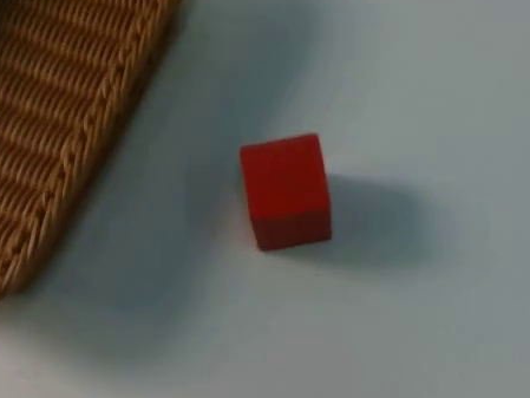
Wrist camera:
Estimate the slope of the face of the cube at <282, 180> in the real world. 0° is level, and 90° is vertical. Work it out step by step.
Normal (right, down, forward): x=-0.11, y=-0.42, z=-0.90
Up: x=-0.09, y=-0.43, z=-0.90
Result: 1°

